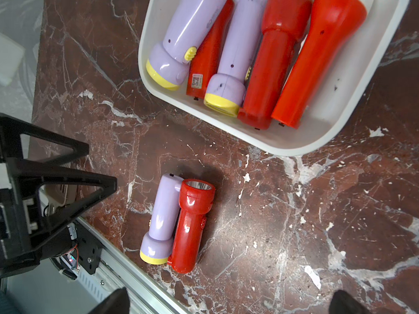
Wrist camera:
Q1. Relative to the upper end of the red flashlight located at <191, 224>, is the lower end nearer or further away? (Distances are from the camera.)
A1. Further away

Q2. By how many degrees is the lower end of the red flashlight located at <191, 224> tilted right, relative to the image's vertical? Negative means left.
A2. -11

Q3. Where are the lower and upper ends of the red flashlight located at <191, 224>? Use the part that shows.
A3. <181, 273> and <200, 180>

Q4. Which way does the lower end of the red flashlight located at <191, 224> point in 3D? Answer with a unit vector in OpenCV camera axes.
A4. x=-0.21, y=0.95, z=0.22

